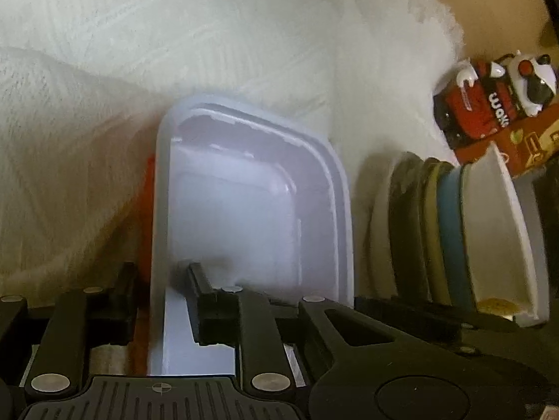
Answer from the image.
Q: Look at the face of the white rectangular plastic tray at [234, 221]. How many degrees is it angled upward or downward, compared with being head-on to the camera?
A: up by 5°
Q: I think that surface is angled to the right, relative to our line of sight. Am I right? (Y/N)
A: Y
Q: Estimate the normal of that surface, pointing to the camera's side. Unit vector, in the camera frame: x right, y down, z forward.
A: (0.62, -0.11, -0.78)
